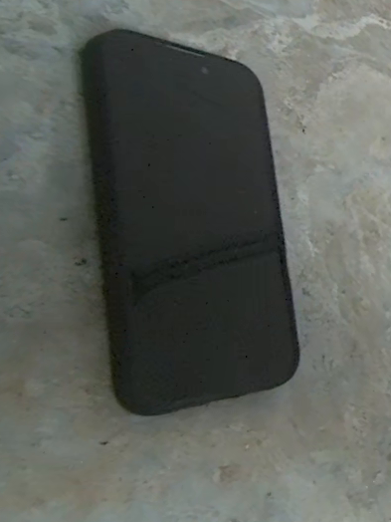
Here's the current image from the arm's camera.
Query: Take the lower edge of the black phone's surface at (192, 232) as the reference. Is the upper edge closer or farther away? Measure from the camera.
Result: farther away
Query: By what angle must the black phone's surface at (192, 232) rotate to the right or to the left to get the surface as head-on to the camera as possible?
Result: turn it left by 43°
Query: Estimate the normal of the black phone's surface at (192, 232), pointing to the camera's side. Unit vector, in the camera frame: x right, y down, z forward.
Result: (0.66, -0.24, -0.71)
